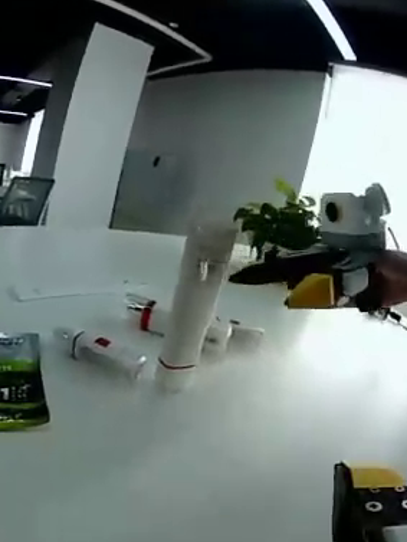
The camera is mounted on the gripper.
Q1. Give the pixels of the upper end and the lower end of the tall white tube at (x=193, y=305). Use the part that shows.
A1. (x=213, y=220) and (x=171, y=391)

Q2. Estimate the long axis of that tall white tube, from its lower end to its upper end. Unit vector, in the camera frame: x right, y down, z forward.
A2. (0.23, -0.95, -0.21)

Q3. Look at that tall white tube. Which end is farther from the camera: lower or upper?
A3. The lower end

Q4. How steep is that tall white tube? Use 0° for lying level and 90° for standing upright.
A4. 88 degrees

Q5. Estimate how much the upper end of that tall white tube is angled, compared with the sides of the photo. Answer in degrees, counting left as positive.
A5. -14

